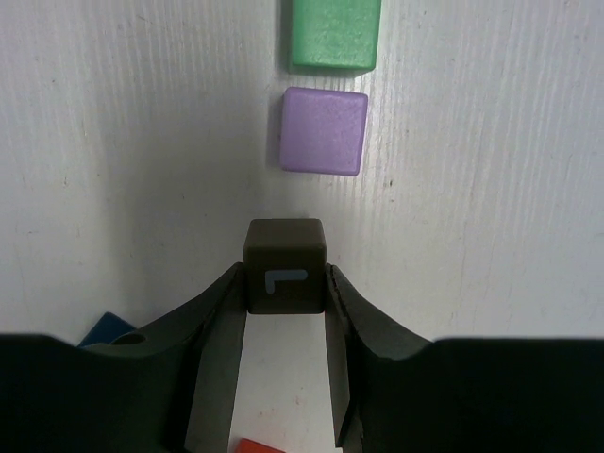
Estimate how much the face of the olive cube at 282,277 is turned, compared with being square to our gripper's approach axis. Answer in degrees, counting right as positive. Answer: 3
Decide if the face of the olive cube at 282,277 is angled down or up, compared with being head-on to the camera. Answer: down
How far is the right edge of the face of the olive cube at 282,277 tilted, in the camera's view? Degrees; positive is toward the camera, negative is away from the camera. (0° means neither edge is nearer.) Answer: 0
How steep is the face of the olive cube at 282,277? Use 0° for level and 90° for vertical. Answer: 2 deg
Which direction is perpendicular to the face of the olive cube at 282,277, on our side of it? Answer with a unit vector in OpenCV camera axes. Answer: [0.04, 0.32, -0.95]
